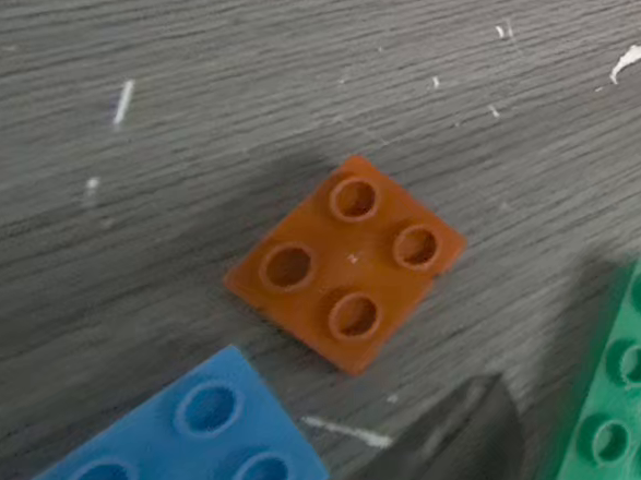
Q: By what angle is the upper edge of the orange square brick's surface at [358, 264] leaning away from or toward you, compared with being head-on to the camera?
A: Away by 5 degrees
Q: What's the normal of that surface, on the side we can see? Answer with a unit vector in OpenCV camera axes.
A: (0.04, -0.11, -0.99)
